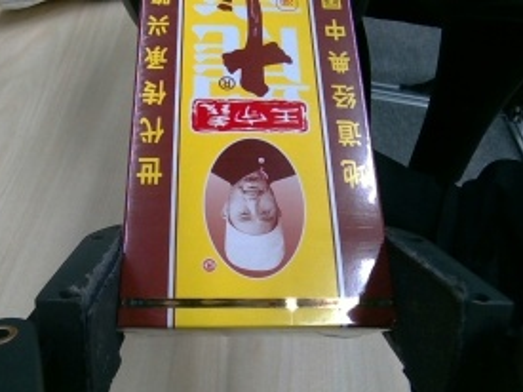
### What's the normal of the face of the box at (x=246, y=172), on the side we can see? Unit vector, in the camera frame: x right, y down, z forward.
(0.11, -0.42, -0.90)

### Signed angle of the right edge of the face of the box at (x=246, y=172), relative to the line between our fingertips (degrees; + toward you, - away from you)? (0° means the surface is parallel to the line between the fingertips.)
-1

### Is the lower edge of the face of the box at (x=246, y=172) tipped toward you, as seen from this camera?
yes

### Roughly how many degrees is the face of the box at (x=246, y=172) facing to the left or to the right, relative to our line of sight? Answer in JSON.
{"direction": "right", "degrees": 5}

